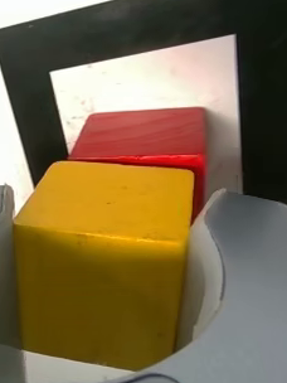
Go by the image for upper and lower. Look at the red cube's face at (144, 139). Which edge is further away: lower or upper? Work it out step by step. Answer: Normal (right, down, forward): (-0.03, -0.88, -0.47)
Result: upper
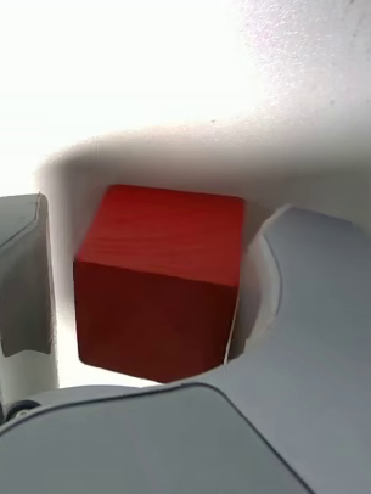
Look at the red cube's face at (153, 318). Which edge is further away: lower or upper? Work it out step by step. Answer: Normal (right, down, forward): (-0.13, 0.48, -0.87)
Result: lower
